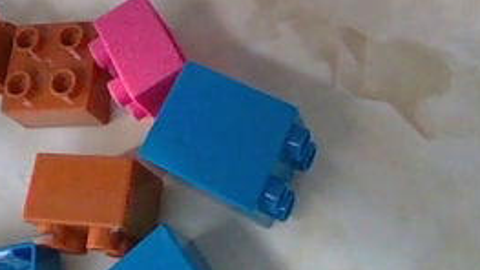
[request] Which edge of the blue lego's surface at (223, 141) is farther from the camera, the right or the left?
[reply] The left edge.
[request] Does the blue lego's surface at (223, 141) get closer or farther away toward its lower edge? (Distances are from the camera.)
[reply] Closer.
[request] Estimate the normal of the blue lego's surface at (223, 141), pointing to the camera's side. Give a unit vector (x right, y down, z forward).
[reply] [-0.20, -0.26, -0.95]
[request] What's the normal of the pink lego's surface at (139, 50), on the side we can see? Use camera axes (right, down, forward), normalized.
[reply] [-0.19, -0.26, -0.95]
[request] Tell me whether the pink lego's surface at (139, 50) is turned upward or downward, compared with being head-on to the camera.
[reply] Upward.
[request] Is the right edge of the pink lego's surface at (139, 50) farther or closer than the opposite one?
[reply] Closer.
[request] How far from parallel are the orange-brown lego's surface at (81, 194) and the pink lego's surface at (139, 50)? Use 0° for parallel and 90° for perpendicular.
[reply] 0 deg.
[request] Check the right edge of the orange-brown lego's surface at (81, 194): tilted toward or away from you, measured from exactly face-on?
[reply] Toward me.
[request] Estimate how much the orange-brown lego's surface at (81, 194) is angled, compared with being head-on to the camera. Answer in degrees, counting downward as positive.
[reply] -12
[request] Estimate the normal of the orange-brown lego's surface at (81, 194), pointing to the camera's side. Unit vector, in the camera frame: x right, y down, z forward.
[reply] [-0.19, -0.25, -0.95]
